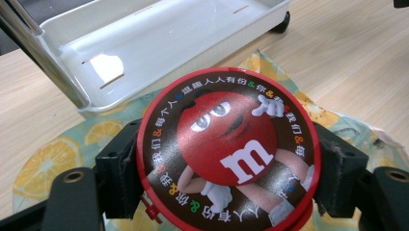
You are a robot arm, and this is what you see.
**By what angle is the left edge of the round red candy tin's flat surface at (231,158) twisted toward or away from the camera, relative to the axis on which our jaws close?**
0°.

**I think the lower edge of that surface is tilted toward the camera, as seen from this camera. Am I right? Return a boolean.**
True

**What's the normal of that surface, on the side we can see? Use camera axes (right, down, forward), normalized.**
(-0.01, -0.43, -0.91)

